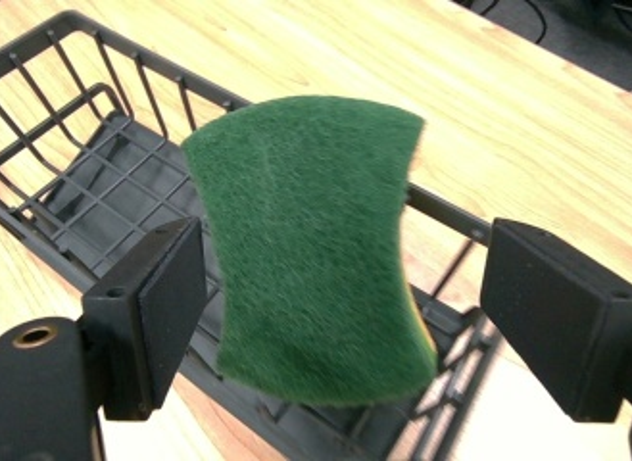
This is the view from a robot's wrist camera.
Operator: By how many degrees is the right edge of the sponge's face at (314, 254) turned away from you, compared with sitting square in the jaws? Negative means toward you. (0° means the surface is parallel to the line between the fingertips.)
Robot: -12
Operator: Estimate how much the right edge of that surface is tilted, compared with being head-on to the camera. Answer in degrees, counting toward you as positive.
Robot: 12
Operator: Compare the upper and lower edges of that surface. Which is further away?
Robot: the lower edge
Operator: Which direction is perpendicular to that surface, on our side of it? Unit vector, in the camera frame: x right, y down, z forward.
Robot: (-0.19, 0.18, -0.96)
